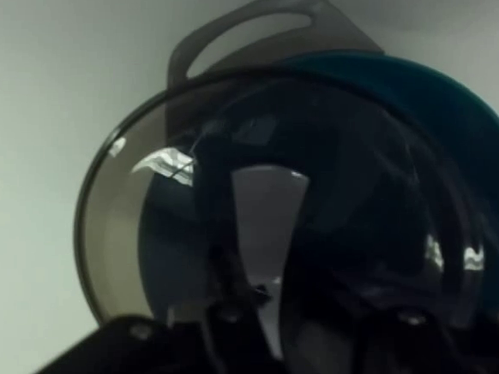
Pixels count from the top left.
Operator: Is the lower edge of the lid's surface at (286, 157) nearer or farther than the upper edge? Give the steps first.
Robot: Normal (right, down, forward): (0.00, 0.19, -0.98)
Result: Farther.
